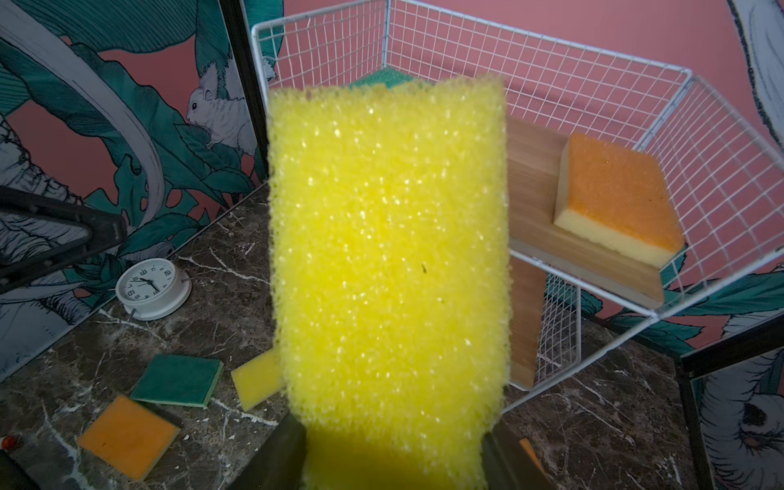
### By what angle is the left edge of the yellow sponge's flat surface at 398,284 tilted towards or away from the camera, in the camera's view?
0 degrees

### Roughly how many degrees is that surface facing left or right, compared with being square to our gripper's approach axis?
left by 3 degrees

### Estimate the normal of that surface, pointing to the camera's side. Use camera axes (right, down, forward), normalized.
(-0.02, 0.03, -1.00)

